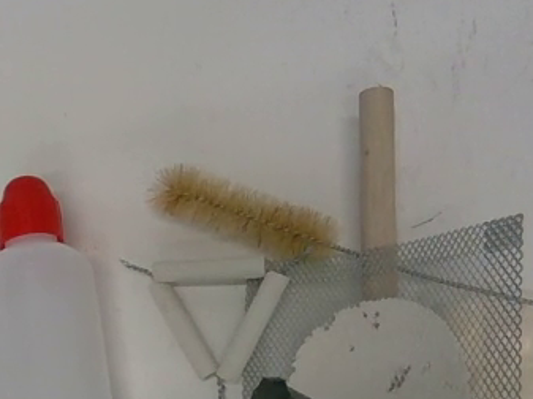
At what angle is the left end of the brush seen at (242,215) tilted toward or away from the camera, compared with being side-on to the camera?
away from the camera by 18°
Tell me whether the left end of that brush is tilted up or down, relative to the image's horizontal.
up
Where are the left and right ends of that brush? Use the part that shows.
(155,184) and (333,247)
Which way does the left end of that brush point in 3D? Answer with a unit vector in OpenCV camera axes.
(-0.90, -0.32, 0.29)
